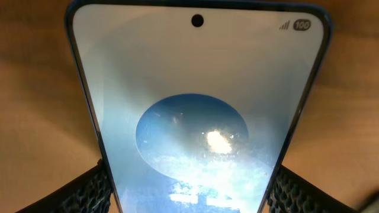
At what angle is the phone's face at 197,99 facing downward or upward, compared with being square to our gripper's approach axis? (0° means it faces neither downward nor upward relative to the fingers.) downward by 2 degrees
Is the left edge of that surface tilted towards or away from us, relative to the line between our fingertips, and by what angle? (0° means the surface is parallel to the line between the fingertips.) away from us by 1 degree
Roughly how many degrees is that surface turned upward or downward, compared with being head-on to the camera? downward by 26 degrees
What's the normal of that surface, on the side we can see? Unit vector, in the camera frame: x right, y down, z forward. x=-0.02, y=0.47, z=-0.88
